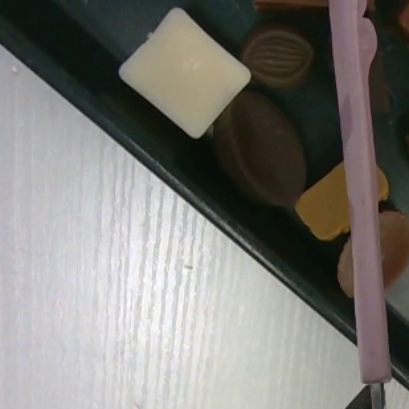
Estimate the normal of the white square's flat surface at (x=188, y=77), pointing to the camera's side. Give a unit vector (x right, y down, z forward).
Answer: [-0.07, 0.21, -0.97]
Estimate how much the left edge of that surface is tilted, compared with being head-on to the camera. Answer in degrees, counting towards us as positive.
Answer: -5
